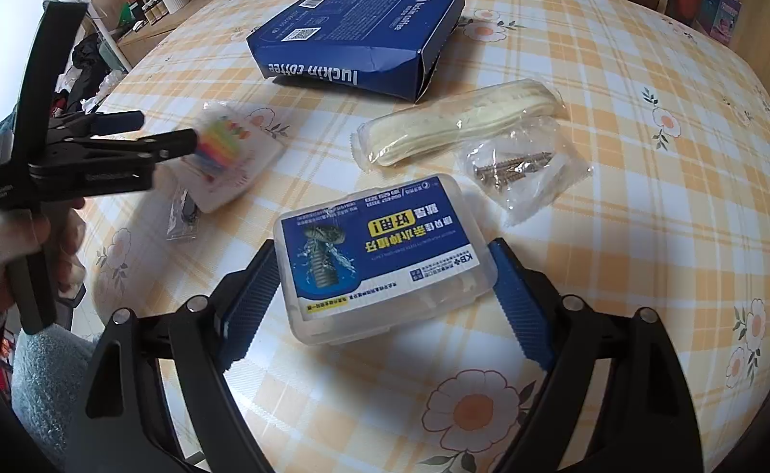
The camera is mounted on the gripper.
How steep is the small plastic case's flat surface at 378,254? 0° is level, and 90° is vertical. 10°
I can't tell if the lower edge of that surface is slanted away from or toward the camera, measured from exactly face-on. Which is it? toward
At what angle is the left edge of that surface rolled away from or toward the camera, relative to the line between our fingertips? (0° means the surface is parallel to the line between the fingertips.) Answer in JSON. {"direction": "none", "degrees": 0}
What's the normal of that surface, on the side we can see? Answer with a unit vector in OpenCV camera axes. [0.00, -0.36, -0.93]
